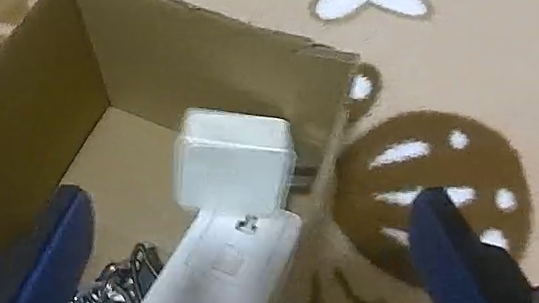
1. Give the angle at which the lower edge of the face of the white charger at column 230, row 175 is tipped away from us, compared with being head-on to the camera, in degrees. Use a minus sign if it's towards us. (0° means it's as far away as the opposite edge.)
44
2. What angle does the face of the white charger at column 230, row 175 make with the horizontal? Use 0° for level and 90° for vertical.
75°
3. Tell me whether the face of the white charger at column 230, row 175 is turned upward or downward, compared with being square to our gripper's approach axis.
down
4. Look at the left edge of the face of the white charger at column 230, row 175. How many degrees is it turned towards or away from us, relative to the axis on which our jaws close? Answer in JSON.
{"direction": "away", "degrees": 2}
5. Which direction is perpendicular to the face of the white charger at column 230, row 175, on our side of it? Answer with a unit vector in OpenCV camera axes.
x=-0.01, y=0.66, z=-0.75
